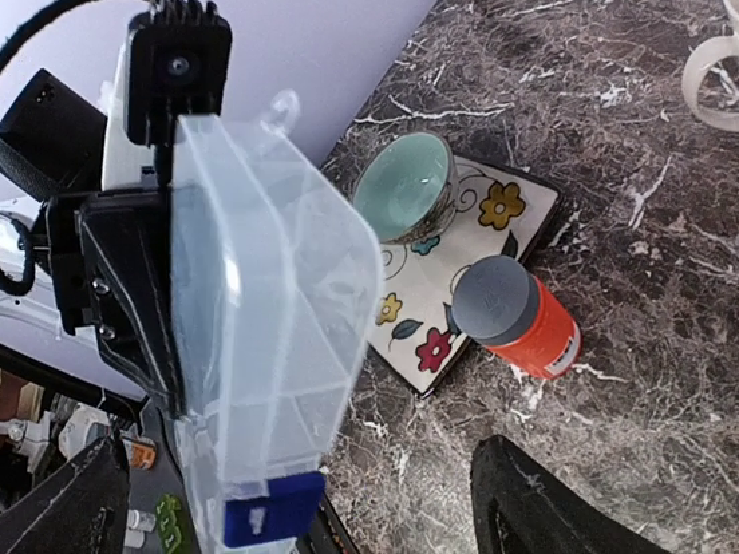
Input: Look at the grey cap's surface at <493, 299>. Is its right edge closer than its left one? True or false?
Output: True
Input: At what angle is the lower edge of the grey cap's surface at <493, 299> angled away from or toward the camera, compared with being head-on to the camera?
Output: 23° toward
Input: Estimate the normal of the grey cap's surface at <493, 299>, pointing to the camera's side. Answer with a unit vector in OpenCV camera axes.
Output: x=-0.64, y=-0.40, z=-0.66
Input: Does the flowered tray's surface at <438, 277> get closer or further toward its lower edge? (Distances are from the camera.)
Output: Closer
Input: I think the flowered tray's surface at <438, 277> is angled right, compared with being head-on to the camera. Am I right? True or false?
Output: False
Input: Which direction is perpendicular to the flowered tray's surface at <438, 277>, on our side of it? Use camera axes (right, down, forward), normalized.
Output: x=-0.65, y=-0.42, z=-0.63
